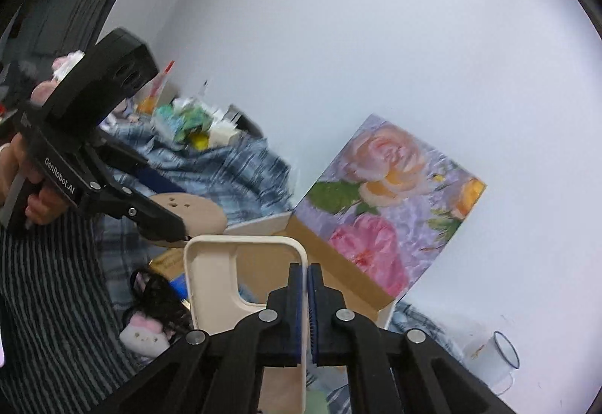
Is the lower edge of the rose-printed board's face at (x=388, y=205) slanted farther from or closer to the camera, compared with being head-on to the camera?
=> Closer to the camera.
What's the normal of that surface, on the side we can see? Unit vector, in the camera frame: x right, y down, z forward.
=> [-0.48, -0.24, -0.84]
